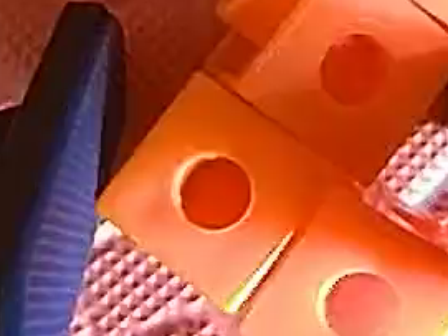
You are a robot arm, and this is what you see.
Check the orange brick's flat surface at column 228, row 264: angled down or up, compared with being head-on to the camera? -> Down
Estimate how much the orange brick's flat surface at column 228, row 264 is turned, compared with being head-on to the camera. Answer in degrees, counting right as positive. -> -4
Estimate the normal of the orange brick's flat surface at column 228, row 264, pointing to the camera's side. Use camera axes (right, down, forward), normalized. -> (-0.07, 0.07, -0.99)
